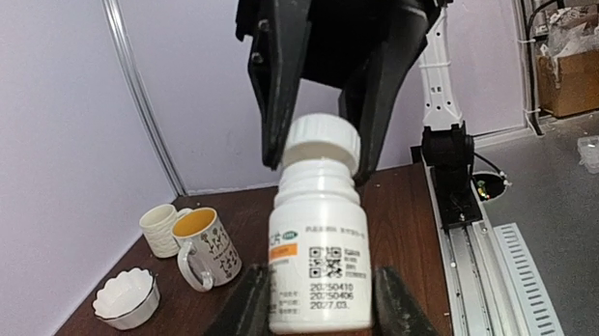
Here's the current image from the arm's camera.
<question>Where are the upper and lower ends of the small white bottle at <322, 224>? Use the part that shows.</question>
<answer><320, 114> and <324, 335></answer>
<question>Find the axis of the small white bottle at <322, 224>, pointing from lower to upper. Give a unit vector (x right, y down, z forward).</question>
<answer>x=0.02, y=-0.85, z=0.52</answer>
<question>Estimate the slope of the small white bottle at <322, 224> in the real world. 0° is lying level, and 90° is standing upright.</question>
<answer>31 degrees</answer>
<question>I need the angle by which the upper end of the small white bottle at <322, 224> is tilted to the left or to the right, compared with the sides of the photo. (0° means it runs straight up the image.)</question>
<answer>1 degree to the left</answer>
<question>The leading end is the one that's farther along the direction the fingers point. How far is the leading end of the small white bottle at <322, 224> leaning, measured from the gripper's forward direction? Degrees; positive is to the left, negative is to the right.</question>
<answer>1</answer>
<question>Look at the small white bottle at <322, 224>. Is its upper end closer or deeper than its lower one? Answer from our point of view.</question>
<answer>deeper</answer>
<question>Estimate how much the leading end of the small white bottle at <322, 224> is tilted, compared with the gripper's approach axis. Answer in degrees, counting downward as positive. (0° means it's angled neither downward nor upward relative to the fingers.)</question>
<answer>-25</answer>
